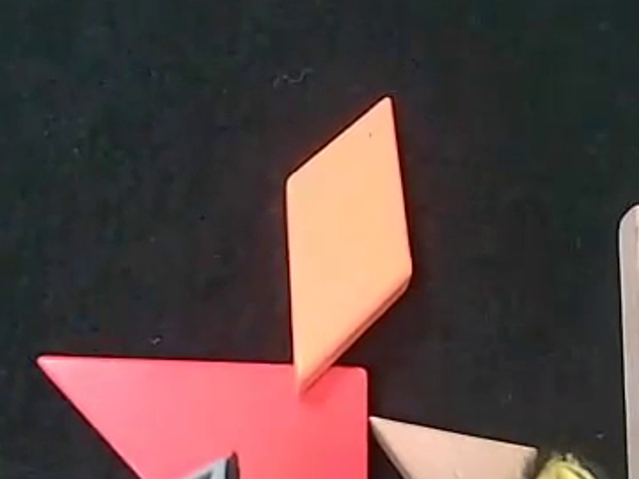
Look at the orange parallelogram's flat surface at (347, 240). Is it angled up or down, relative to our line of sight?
Up
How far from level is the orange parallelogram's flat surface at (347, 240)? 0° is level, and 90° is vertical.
5°
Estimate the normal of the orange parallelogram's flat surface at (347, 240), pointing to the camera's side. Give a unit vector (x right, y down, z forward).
[-0.02, -0.48, -0.87]
